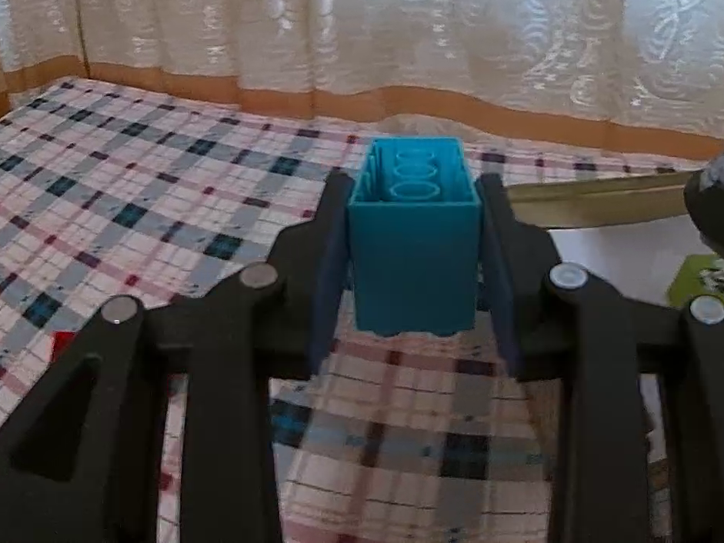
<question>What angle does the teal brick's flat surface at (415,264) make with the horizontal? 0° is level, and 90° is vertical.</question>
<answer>81°</answer>
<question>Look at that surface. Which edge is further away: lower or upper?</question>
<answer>Lower</answer>
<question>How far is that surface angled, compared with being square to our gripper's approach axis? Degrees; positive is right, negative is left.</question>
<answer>0</answer>
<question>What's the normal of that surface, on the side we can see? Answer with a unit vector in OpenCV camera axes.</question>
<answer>x=-0.09, y=0.61, z=-0.79</answer>
